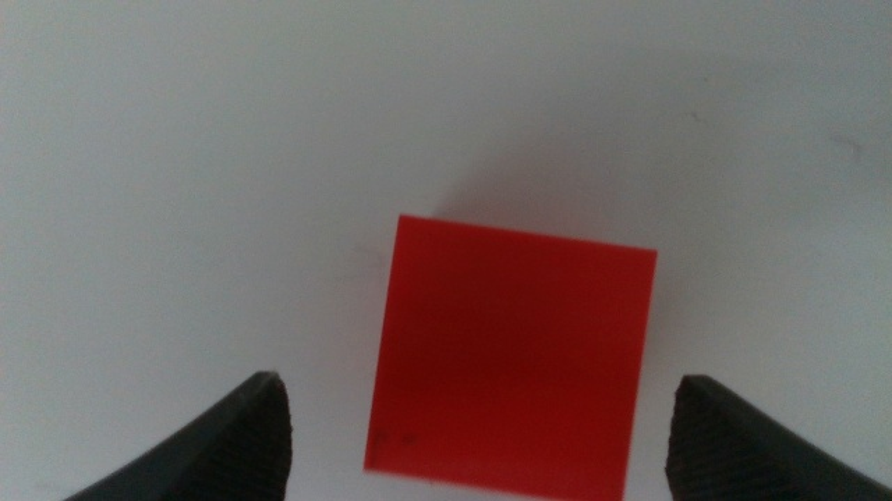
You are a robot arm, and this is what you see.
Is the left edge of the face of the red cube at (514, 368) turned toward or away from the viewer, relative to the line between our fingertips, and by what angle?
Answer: away by 4 deg
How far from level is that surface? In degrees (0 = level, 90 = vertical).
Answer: 3 deg
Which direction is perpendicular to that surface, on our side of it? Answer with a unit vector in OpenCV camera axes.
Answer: (-0.07, -0.03, -1.00)
